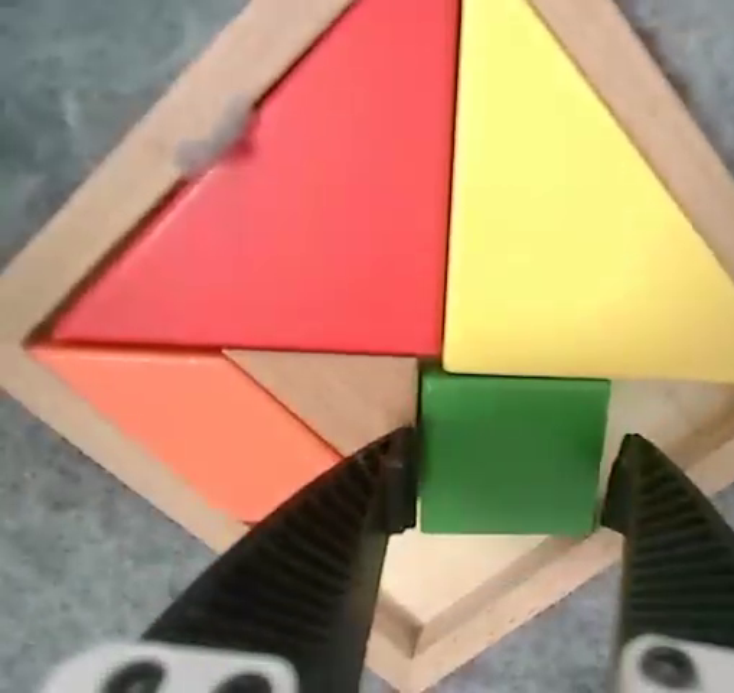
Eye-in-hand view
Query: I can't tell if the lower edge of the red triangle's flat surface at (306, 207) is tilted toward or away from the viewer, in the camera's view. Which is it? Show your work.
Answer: Normal (right, down, forward): x=-0.14, y=0.34, z=-0.93
Result: Away from the viewer.
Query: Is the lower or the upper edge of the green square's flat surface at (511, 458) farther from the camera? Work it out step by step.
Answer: Normal (right, down, forward): x=-0.12, y=0.33, z=-0.94
Result: The lower edge.
